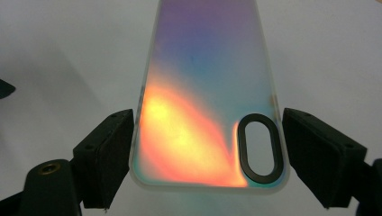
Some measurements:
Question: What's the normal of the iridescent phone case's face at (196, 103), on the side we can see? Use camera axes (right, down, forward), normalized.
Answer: (0.00, -0.45, -0.89)

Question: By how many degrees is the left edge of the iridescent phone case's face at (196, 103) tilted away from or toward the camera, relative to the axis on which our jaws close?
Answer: away by 1 degree

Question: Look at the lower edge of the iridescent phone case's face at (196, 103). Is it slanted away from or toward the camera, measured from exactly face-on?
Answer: toward

